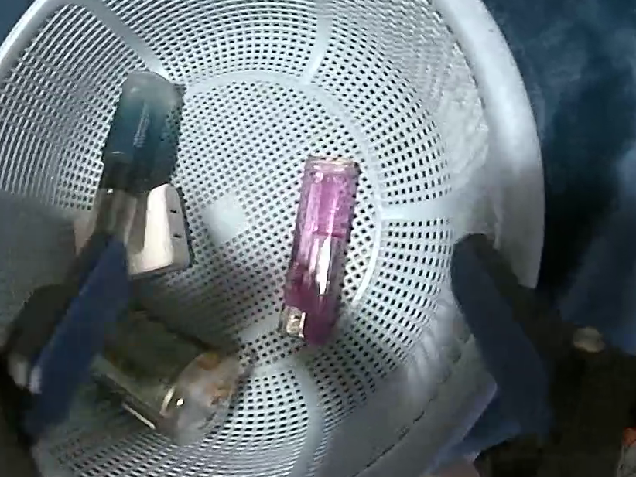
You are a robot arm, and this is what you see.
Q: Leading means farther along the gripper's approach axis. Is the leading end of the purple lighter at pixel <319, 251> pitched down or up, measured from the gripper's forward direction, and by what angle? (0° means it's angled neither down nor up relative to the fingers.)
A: 59° up
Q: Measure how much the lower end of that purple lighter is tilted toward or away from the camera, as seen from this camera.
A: 2° toward the camera
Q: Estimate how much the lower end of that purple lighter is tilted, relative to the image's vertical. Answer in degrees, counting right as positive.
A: -8
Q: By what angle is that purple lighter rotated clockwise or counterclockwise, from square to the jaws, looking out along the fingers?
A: 9° clockwise
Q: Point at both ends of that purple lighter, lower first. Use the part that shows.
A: <306, 344> and <331, 158>
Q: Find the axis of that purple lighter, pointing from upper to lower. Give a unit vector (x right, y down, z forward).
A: [-0.13, 0.99, -0.06]
